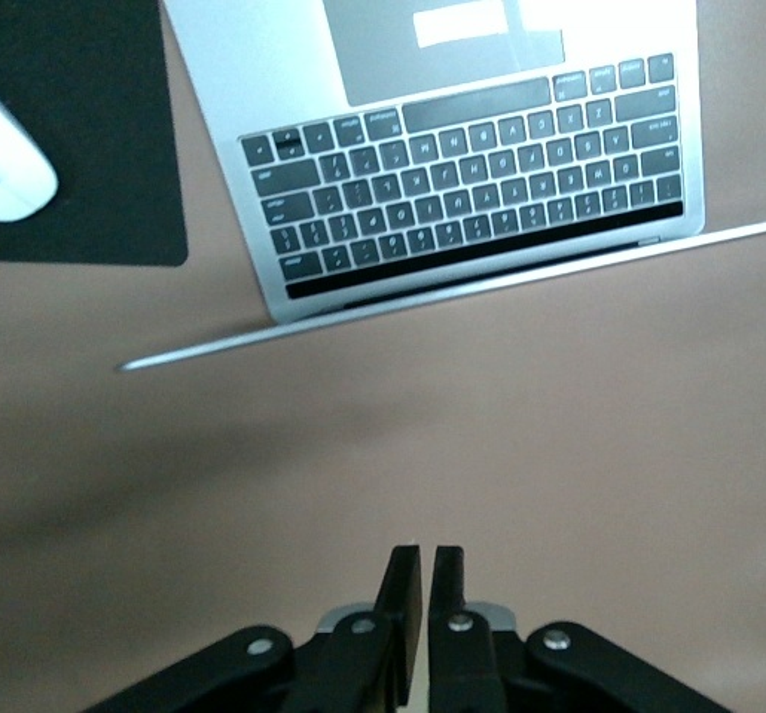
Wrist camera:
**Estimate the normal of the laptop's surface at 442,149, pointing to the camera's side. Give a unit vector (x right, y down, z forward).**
x=-0.01, y=0.35, z=-0.94

